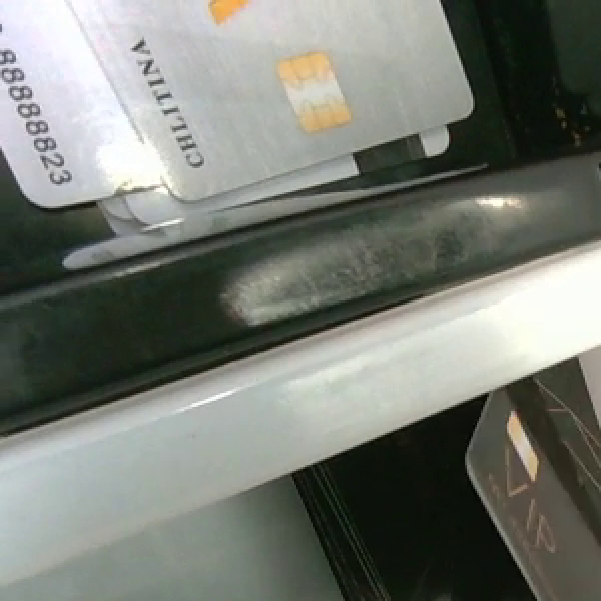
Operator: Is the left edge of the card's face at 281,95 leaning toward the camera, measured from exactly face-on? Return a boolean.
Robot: True
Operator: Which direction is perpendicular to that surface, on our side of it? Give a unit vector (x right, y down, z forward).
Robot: [0.16, 0.03, -0.99]
